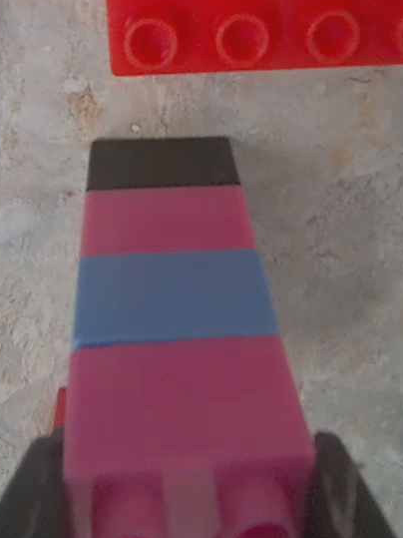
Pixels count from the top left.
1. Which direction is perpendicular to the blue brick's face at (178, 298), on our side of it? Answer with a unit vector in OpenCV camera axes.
[0.01, -0.78, -0.63]
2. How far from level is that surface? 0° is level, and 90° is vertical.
89°
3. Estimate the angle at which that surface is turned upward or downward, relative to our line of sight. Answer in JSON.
{"direction": "up", "degrees": 49}
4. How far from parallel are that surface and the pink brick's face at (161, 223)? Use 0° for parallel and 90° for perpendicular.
2°
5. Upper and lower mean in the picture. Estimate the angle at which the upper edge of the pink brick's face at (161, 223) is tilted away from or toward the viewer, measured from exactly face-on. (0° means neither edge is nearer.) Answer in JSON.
{"direction": "away", "degrees": 53}
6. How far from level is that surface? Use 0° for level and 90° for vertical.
89°
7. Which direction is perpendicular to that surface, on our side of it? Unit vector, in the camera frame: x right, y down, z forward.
[0.02, -0.76, -0.65]
